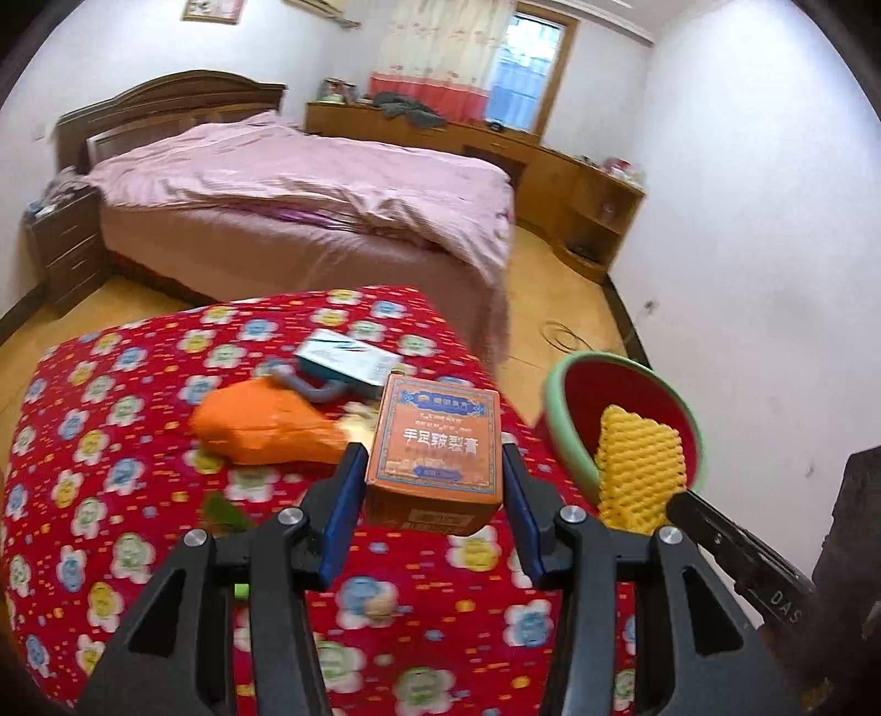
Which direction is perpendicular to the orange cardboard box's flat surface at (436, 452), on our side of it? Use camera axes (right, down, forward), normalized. (0.15, -0.67, -0.73)
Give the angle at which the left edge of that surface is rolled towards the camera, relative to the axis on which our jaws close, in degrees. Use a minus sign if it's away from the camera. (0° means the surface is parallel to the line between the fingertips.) 7
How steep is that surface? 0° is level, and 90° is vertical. 9 degrees
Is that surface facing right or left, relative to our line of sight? Right
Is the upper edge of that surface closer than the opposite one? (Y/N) N
